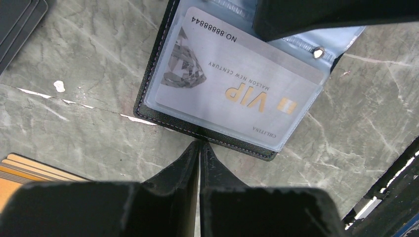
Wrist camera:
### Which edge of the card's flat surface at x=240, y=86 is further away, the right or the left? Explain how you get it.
Normal (right, down, forward): (0.09, 0.45, -0.89)
Result: Right.

